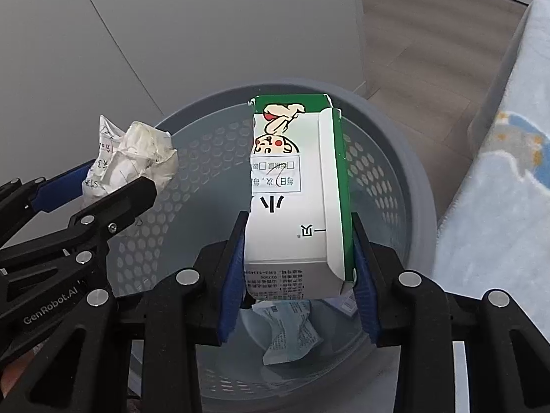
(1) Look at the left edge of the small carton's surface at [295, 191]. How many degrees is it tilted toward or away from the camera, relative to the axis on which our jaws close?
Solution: away by 4 degrees
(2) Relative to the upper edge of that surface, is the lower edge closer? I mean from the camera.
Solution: yes
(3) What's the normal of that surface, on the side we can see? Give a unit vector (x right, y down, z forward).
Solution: x=-0.13, y=-0.36, z=-0.92
